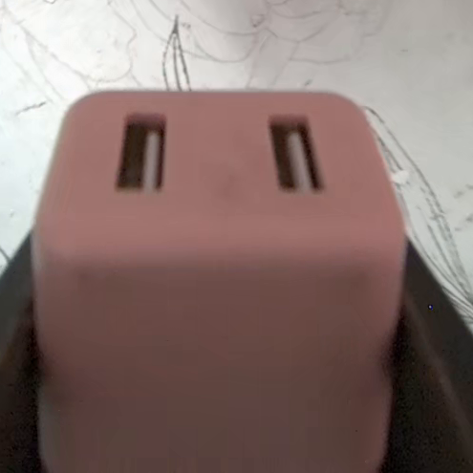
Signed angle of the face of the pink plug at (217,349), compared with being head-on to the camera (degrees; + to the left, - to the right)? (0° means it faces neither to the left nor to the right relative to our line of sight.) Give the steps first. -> Normal (right, down, forward): (0.08, 0.64, -0.76)
Result: -5
